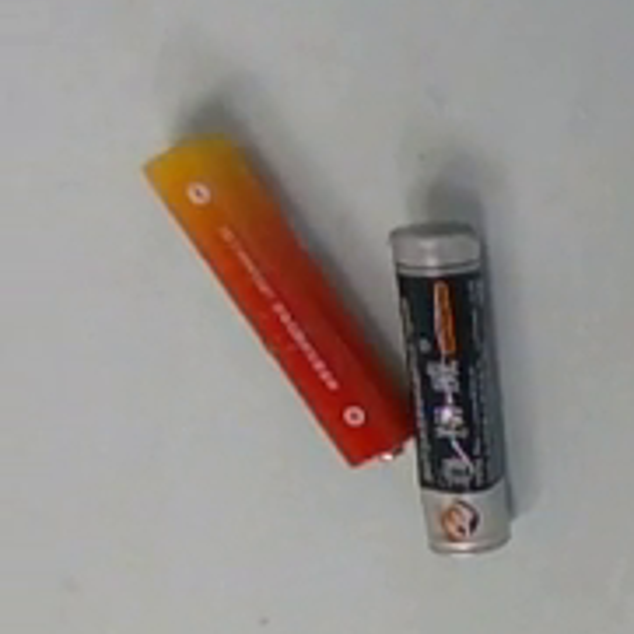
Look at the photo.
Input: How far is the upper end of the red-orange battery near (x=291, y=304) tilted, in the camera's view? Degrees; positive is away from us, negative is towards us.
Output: 3
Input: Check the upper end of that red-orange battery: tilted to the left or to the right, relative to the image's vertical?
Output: left
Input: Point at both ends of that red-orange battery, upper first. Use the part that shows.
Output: (x=176, y=145) and (x=396, y=450)
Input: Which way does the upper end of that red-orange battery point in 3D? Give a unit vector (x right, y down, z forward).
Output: [-0.52, -0.85, 0.04]
